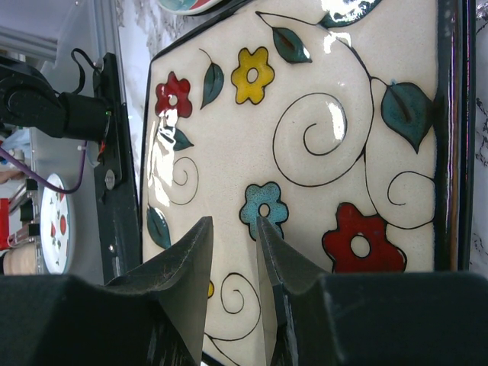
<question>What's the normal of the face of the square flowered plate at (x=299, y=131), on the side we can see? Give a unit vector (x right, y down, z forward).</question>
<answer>[-0.72, 0.00, -0.70]</answer>
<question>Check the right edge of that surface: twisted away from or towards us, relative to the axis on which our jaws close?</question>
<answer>towards</answer>
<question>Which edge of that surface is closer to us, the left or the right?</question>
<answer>right</answer>
